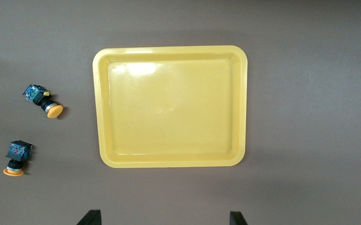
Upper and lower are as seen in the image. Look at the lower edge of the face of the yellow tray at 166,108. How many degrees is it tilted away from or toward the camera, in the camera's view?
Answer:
away from the camera by 3 degrees
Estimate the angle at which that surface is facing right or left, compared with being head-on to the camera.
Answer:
left by 5 degrees
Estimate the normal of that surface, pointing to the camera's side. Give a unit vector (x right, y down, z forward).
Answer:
[-0.02, 0.07, -1.00]
